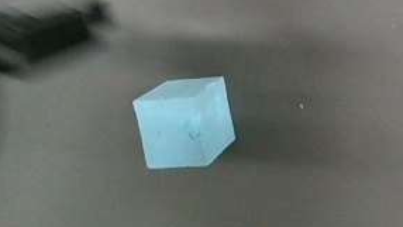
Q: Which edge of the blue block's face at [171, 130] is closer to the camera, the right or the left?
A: The right edge
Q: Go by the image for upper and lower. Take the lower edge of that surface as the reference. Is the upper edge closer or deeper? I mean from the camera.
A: Closer
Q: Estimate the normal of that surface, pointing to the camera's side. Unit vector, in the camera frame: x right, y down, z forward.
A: x=-0.39, y=0.30, z=-0.87
